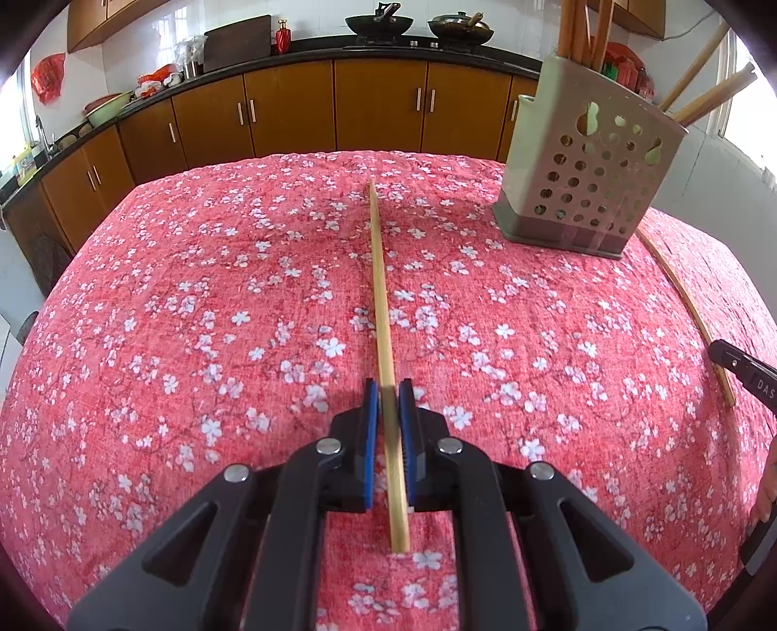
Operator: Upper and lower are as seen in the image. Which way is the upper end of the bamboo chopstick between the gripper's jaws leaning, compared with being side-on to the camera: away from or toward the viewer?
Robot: Away from the viewer.
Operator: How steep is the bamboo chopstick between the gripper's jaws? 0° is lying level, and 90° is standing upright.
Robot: 0°.
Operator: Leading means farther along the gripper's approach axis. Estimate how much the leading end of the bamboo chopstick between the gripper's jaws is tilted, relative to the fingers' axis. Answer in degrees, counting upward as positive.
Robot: 36
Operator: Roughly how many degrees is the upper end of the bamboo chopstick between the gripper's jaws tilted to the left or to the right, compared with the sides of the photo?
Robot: To the left by 5°.
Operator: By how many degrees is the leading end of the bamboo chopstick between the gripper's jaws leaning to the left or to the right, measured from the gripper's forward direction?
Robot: To the left by 5°.
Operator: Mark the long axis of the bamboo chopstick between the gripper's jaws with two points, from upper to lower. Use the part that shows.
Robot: x=371, y=177 and x=401, y=552
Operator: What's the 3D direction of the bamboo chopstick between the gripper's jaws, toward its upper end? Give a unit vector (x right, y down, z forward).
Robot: (-0.07, -0.78, 0.62)
